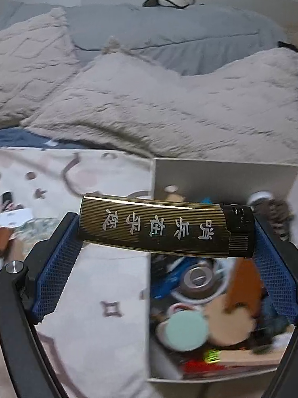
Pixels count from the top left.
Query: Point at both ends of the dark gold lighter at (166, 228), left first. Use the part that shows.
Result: (78, 214) and (255, 235)
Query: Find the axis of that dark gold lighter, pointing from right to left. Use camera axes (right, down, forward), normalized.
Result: x=-0.98, y=-0.12, z=0.16
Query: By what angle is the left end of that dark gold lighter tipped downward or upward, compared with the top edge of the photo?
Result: 7 deg up.
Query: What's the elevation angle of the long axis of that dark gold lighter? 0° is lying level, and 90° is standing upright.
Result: 5 deg.
